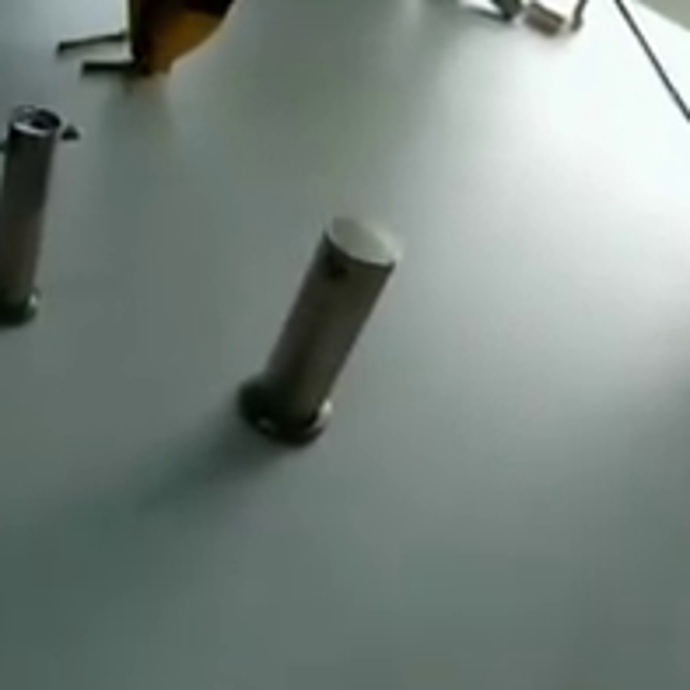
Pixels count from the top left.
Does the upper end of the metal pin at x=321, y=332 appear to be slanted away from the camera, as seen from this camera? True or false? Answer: false
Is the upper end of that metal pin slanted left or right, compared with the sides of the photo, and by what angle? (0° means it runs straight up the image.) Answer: right by 26 deg
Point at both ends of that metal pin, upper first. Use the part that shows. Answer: x=371, y=229 and x=269, y=434
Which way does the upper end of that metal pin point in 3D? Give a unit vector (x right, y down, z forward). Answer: x=0.36, y=-0.69, z=-0.63
